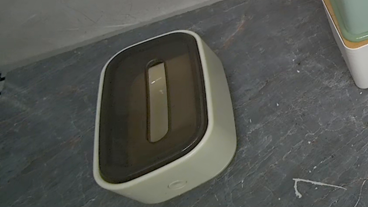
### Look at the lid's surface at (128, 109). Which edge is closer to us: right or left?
Right.

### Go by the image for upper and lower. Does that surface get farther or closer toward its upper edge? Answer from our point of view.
Farther.

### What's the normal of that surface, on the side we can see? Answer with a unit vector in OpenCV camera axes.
x=-0.50, y=-0.51, z=-0.70

